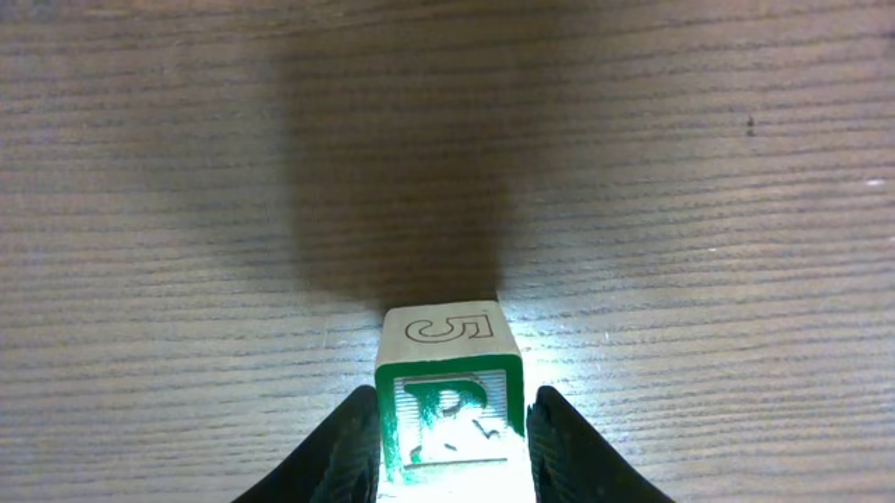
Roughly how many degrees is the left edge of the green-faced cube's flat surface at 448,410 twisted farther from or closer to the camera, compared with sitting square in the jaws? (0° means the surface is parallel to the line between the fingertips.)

closer to the camera by 4°

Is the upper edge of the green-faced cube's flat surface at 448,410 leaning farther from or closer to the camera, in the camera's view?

closer to the camera

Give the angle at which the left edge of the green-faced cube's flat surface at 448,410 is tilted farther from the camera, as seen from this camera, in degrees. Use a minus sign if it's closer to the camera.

-4

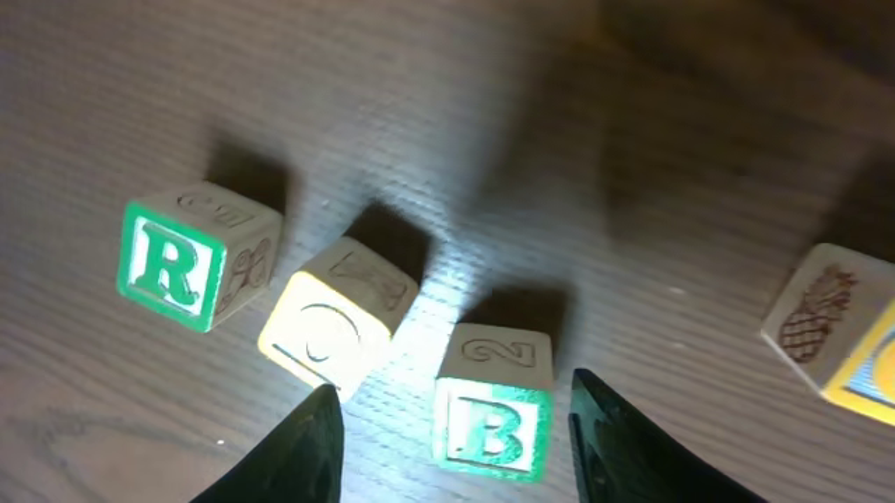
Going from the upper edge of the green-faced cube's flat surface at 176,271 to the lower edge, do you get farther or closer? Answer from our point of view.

farther

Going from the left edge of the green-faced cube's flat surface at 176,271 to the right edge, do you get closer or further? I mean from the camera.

closer

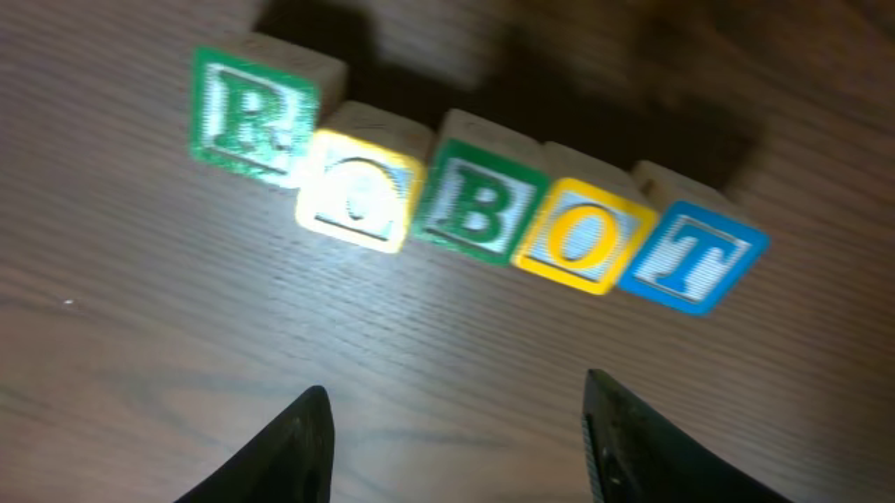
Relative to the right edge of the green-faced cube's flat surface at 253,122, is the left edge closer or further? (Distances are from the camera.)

further

